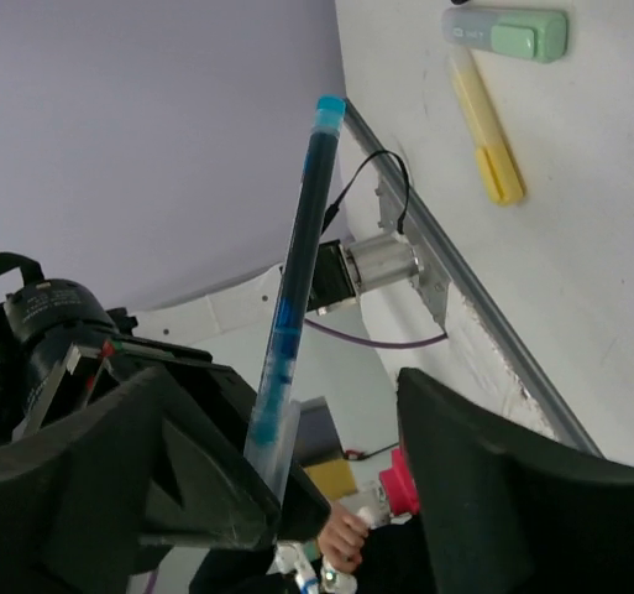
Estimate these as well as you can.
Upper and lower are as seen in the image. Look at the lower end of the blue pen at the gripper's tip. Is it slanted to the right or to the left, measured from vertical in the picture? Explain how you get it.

Ends: lower (256, 497); upper (333, 96)
Result: left

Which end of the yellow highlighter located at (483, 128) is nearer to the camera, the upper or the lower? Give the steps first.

Ends: lower (509, 205); upper (455, 47)
Axis, upper to lower (right, down, forward): x=0.25, y=0.96, z=-0.14
Result: lower

